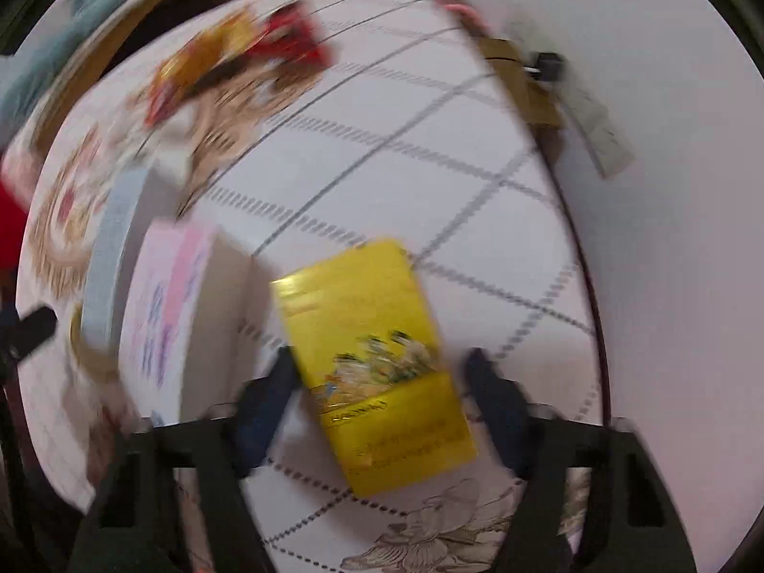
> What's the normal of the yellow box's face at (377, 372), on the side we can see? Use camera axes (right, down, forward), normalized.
x=0.04, y=-0.16, z=-0.99
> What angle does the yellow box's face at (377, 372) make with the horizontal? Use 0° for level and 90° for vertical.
4°.
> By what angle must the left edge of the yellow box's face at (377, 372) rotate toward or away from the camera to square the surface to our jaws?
Turn it 2° away from the camera.
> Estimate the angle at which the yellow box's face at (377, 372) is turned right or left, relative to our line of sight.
1° right.
